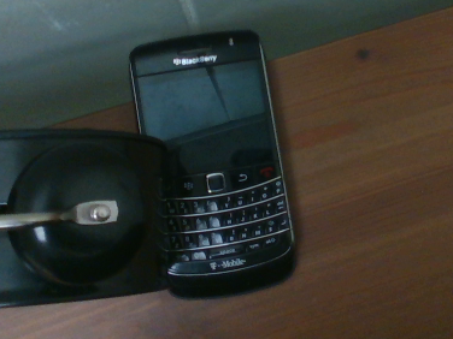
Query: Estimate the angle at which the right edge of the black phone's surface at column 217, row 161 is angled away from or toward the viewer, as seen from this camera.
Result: 1° away from the viewer
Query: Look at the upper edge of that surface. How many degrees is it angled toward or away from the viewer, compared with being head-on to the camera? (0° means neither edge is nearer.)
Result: 2° toward the viewer
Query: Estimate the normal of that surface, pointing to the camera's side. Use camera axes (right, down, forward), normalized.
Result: [0.04, 0.05, -1.00]
